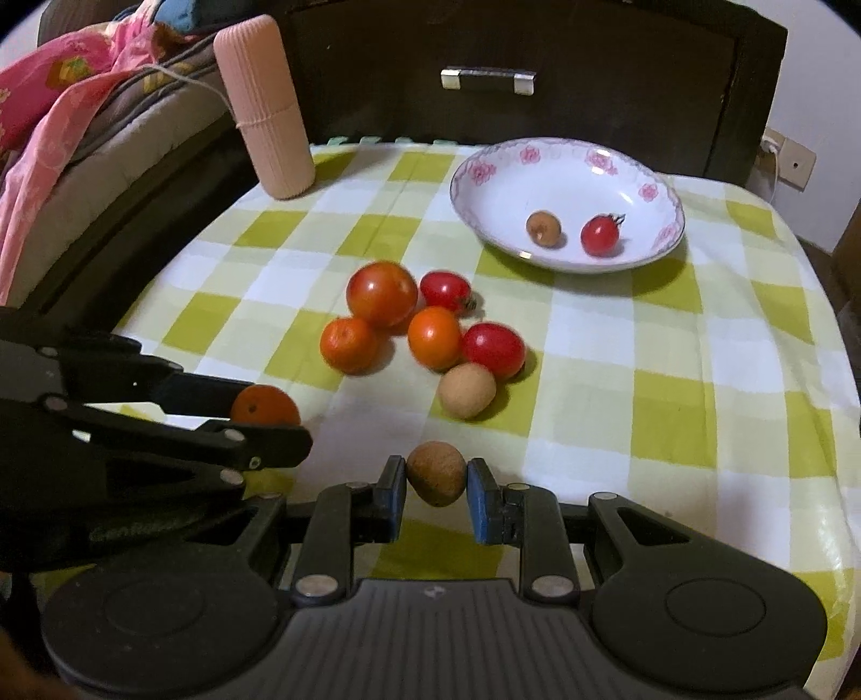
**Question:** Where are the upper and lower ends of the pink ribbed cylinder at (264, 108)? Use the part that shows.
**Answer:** (237, 23) and (296, 195)

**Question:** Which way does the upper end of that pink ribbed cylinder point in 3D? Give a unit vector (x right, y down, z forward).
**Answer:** (-0.10, -0.56, -0.82)

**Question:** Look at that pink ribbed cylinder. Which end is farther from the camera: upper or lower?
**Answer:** the lower end

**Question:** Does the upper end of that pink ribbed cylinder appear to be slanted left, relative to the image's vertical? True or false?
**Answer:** true

